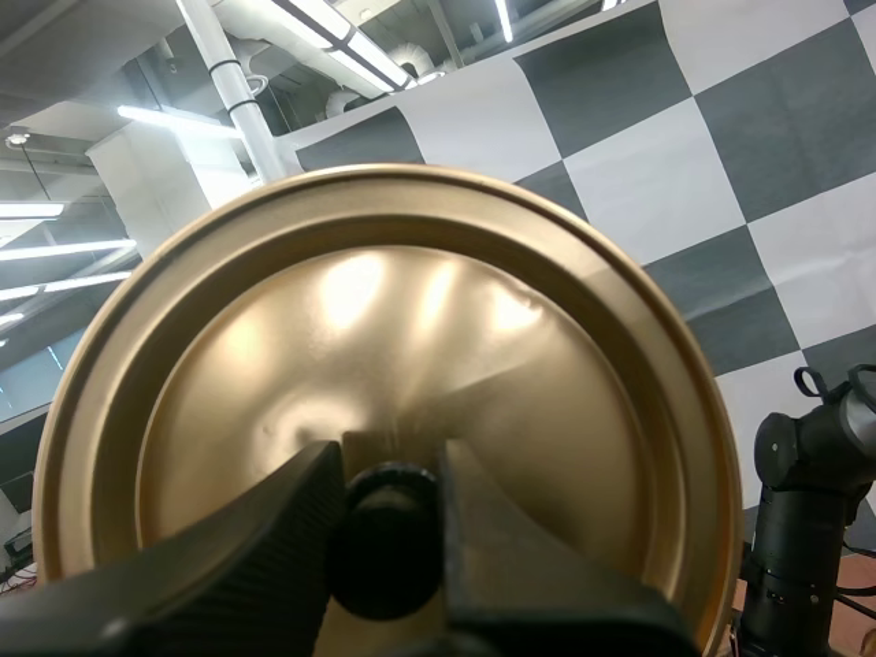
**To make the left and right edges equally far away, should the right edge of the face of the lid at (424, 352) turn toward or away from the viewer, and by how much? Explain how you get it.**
Normal (right, down, forward): (-0.03, -0.10, -0.99)
Result: turn it 3 degrees away from the viewer

